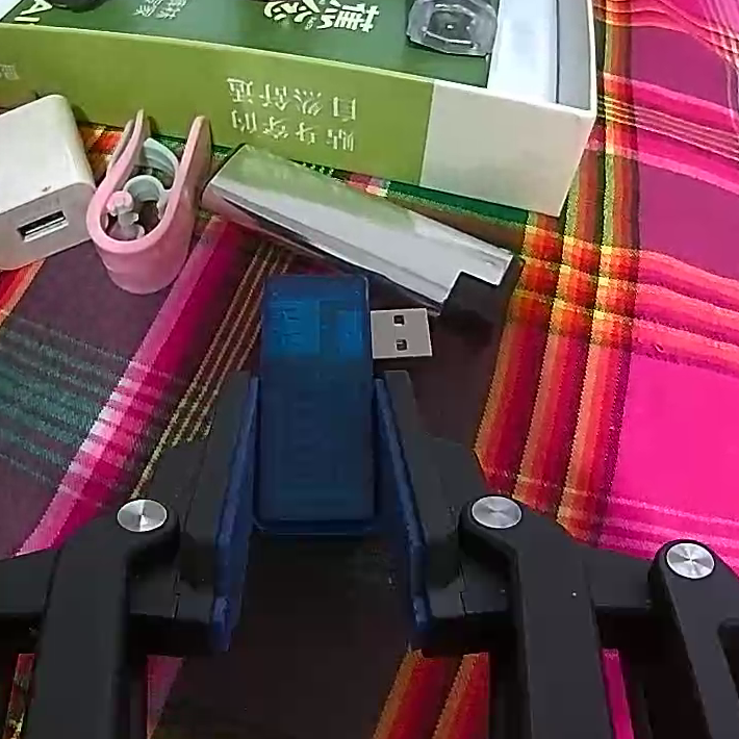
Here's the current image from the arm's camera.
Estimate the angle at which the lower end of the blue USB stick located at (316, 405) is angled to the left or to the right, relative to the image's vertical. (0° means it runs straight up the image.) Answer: 0 deg
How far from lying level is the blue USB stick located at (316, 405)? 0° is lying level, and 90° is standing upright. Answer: 2 deg
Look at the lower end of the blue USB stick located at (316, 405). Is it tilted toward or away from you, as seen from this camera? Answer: toward me
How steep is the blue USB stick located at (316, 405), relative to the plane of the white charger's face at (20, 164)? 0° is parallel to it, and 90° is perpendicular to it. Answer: 1 deg
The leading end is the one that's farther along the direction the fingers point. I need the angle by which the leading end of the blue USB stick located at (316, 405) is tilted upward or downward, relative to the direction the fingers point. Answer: 39 deg upward
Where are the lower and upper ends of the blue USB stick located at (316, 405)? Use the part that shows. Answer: (315, 535) and (317, 275)
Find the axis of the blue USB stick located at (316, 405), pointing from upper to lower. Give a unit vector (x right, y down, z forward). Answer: x=0.04, y=0.91, z=-0.40
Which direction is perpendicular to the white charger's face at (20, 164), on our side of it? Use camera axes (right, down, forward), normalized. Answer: x=0.01, y=-0.43, z=-0.90
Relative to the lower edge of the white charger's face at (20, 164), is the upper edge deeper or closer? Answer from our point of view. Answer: deeper
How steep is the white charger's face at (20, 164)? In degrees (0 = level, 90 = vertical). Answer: 2 deg
